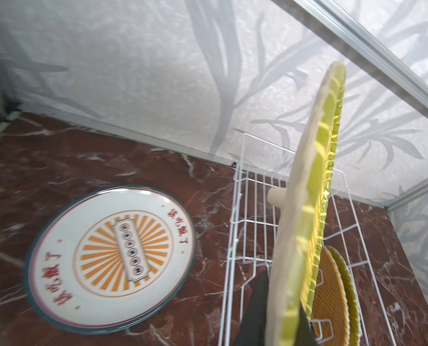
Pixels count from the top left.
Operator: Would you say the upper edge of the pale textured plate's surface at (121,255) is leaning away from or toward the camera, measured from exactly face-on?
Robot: away
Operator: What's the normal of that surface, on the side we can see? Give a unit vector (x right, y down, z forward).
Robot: [0.29, -0.54, -0.79]
